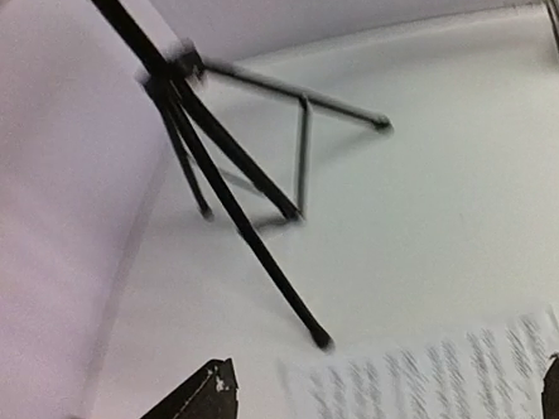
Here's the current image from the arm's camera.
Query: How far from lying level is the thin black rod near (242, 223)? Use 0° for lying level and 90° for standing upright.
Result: 60 degrees
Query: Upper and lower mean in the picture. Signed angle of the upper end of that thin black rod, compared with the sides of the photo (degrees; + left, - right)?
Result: 33
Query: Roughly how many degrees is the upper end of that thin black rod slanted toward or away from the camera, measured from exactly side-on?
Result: 19 degrees toward
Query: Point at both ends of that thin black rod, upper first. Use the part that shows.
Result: (166, 93) and (328, 346)
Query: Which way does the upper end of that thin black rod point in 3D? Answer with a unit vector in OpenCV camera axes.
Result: x=-0.50, y=-0.81, z=-0.30
